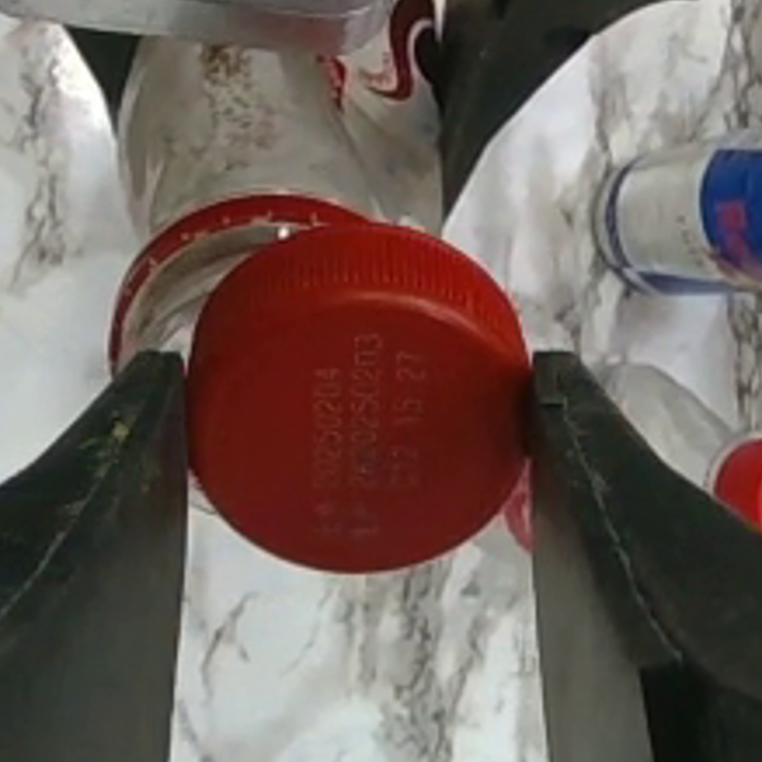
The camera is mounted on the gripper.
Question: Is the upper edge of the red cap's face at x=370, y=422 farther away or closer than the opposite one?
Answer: closer

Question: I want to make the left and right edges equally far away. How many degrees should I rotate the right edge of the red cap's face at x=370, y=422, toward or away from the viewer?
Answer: turn it 4° toward the viewer

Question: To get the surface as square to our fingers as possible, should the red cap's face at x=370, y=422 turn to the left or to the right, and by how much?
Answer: turn it 6° left

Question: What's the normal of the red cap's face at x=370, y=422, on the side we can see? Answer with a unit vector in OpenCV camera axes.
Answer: (0.07, 0.54, -0.84)

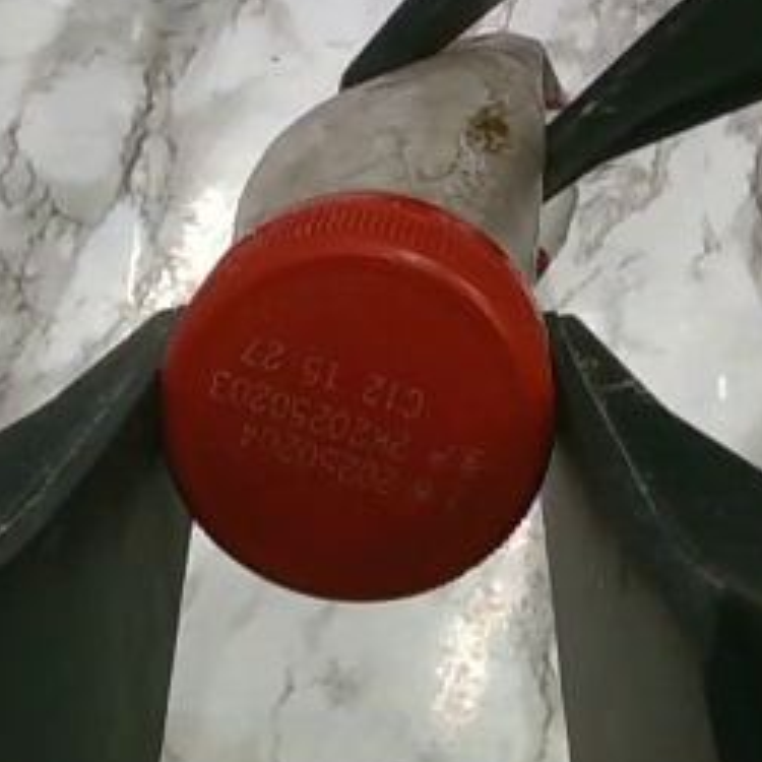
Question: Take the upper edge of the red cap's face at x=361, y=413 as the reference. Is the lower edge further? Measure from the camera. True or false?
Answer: true

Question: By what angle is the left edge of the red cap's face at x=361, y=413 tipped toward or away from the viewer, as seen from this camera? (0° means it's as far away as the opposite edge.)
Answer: 6° away

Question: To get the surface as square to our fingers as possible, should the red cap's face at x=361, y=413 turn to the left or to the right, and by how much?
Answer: turn it 4° right

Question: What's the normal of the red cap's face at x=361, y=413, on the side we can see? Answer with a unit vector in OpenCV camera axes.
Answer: (-0.09, 0.35, -0.93)

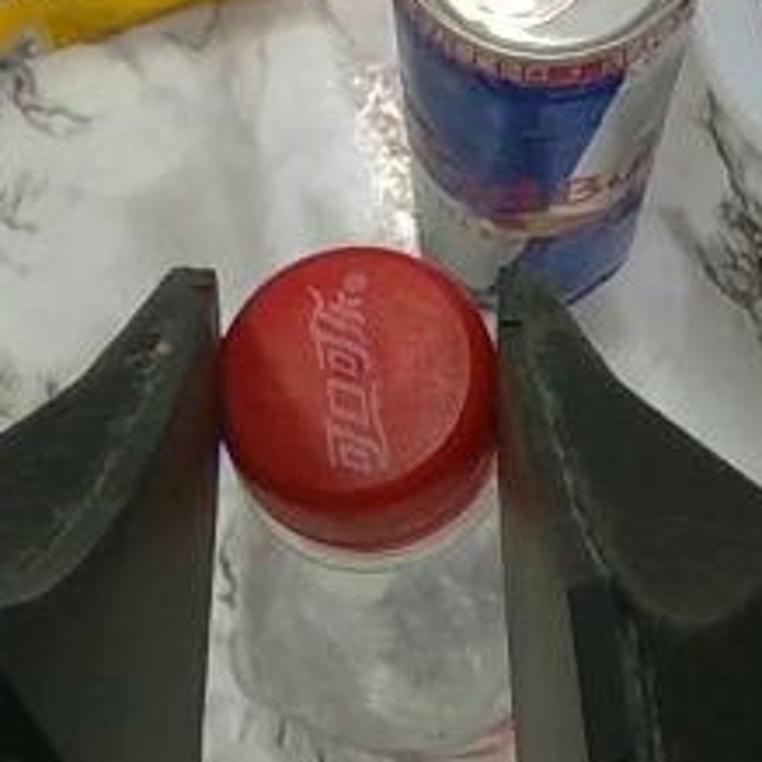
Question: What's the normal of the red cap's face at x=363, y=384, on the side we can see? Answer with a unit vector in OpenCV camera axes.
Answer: (-0.08, -0.34, -0.94)

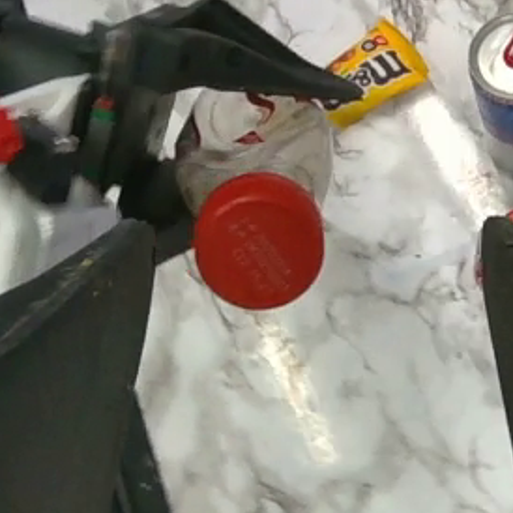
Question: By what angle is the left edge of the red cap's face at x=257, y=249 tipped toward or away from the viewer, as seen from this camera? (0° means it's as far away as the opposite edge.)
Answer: 4° toward

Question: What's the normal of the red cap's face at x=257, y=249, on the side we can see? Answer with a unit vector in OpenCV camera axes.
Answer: (0.06, 0.40, -0.91)

